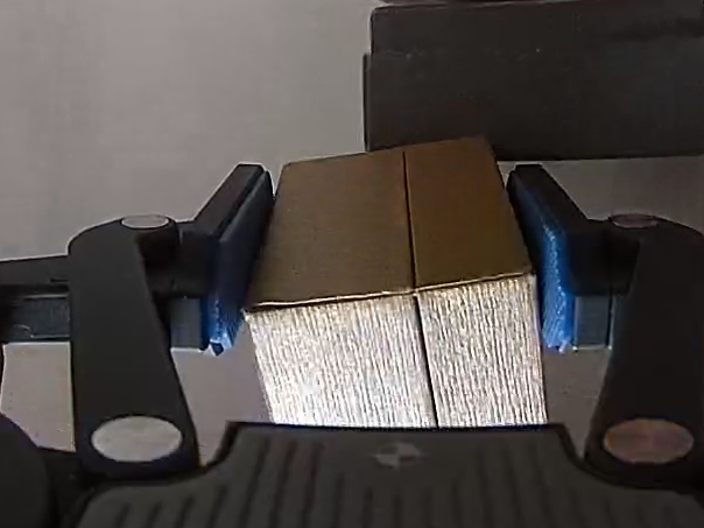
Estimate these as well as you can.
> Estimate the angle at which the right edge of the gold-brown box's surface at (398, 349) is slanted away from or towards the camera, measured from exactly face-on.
towards the camera by 3°
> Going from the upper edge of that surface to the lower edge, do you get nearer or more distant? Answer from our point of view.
more distant
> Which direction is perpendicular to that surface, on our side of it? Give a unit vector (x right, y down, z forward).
(-0.09, 0.48, -0.87)
